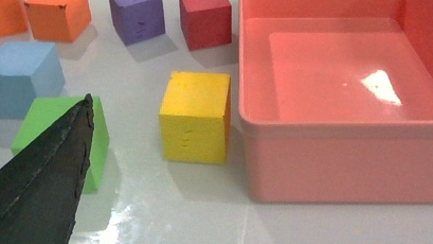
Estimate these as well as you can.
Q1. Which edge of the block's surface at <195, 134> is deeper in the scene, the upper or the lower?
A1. The lower edge.

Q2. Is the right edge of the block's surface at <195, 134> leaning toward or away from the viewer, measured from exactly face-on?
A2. Toward the viewer.

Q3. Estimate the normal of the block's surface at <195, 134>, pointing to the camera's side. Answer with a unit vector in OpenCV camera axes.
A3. (-0.11, 0.72, -0.68)

